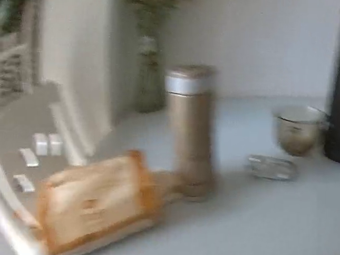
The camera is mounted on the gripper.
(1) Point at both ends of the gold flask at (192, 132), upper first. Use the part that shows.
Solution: (192, 65) and (198, 198)
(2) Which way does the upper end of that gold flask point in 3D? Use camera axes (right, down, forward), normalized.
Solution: (-0.10, -0.94, -0.31)
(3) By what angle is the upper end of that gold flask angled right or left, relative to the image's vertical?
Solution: Left by 2°
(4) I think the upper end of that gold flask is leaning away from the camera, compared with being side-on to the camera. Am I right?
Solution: No
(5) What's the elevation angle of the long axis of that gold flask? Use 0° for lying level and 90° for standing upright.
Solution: 88°
